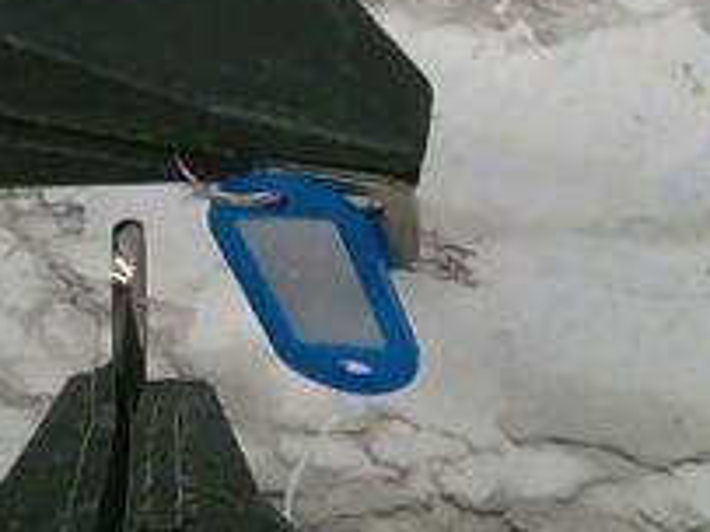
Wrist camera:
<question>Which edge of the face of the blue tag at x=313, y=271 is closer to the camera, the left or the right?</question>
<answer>Right</answer>
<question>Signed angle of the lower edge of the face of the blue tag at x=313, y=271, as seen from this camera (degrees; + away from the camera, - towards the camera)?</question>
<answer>42</answer>
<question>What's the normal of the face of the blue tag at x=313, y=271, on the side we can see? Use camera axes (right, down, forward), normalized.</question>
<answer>[-0.14, 0.65, -0.75]</answer>
